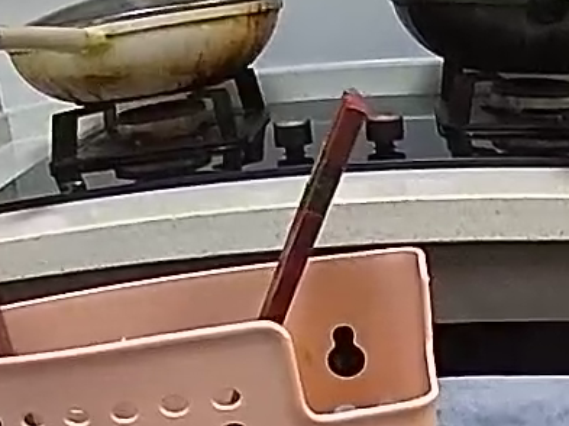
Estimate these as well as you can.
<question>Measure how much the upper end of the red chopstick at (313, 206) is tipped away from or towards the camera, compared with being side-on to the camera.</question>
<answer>Towards the camera by 18°.</answer>
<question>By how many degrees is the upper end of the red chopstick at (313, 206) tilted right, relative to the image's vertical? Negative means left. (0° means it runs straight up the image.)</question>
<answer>21</answer>
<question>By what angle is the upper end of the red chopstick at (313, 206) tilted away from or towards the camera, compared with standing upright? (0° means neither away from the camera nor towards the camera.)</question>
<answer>Towards the camera by 5°.</answer>
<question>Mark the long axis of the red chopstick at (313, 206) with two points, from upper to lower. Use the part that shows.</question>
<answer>(358, 93) and (271, 321)</answer>
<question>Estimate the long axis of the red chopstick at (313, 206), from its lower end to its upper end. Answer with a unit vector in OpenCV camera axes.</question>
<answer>x=0.31, y=-0.89, z=-0.32</answer>
